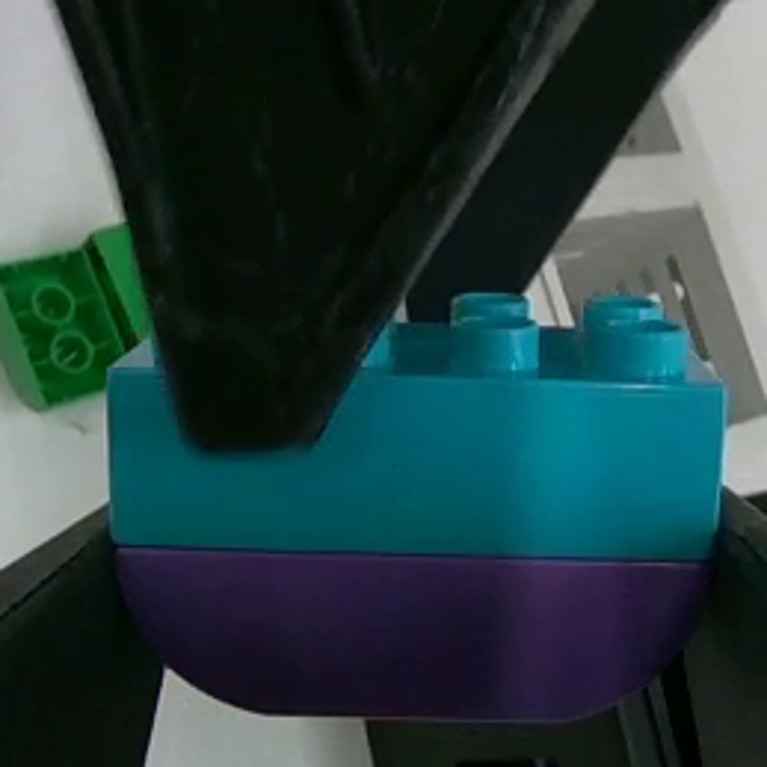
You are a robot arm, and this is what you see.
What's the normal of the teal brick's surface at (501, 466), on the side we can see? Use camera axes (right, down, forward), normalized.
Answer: x=-0.02, y=0.17, z=-0.99
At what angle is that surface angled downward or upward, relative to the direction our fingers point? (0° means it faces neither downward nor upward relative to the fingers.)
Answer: upward by 41 deg
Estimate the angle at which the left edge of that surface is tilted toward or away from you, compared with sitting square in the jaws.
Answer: toward me by 3 deg
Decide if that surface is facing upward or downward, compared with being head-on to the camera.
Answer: downward
